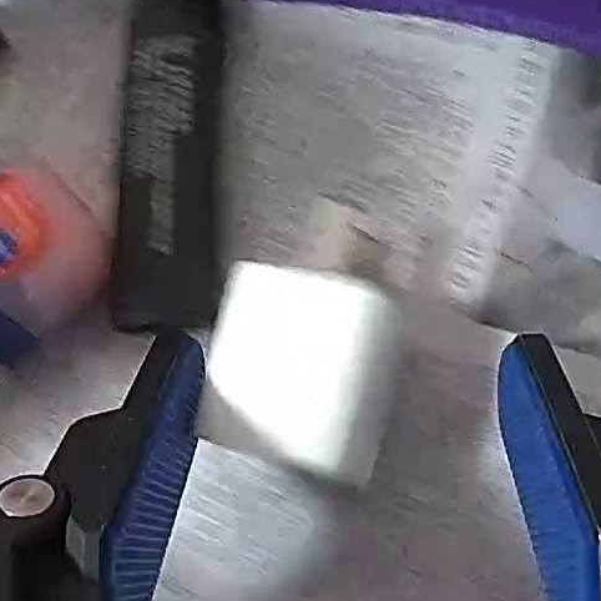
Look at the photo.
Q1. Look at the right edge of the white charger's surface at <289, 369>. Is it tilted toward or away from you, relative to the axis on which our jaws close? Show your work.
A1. Normal (right, down, forward): x=-0.27, y=-0.25, z=-0.93
Line between the fingertips: x=1.00, y=0.01, z=-0.07
Result: Toward.

